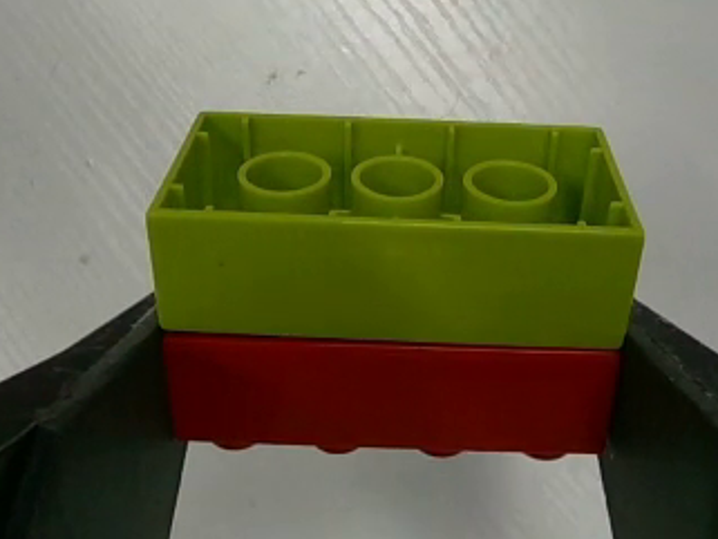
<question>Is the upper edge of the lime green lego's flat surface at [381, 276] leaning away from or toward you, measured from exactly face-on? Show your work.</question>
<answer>Normal (right, down, forward): [-0.07, 0.54, -0.84]
Result: Toward me</answer>
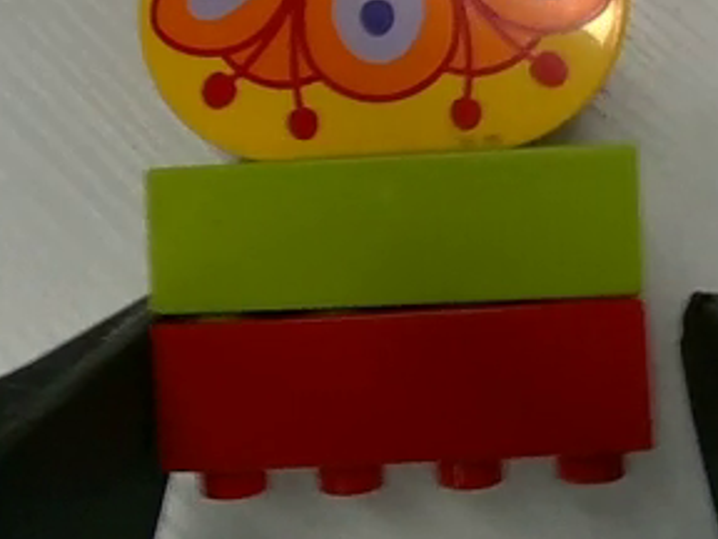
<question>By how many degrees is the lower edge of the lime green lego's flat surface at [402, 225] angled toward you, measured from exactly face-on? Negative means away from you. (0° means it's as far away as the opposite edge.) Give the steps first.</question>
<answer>Normal (right, down, forward): [-0.15, 0.06, -0.99]
Result: -1</answer>
